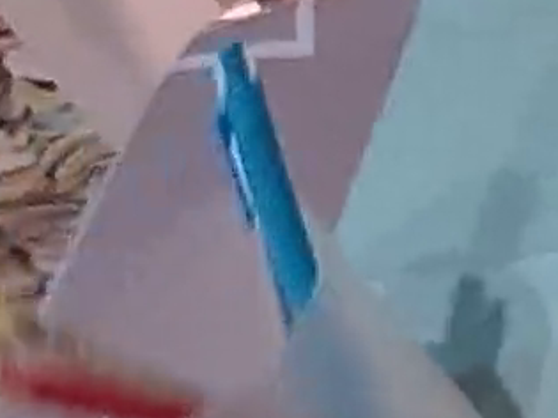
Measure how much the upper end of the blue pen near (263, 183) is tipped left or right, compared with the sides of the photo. Left by 17 deg.
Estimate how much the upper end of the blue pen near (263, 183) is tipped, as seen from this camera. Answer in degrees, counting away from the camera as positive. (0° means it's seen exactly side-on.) -5
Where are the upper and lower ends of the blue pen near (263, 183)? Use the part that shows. (224, 44) and (309, 320)
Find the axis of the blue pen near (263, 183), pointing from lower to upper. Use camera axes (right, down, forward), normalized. [-0.31, -0.94, -0.10]
